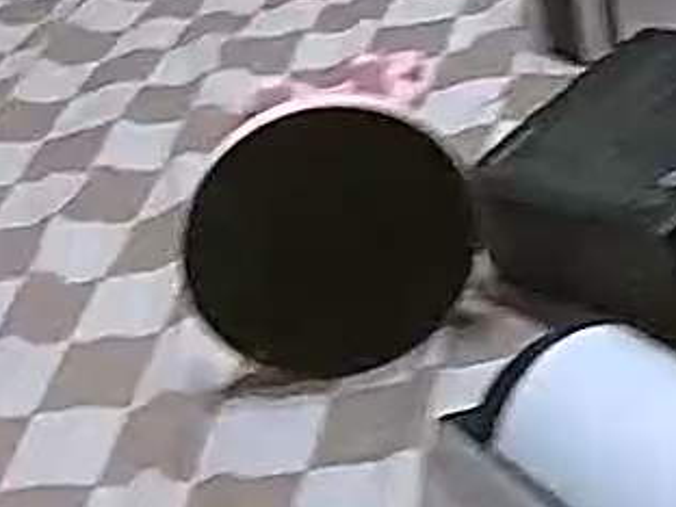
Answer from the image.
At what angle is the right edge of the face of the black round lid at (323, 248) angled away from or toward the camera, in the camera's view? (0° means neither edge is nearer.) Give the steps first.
Normal (right, down, forward): x=0.02, y=0.46, z=-0.89
Result: Away by 1°
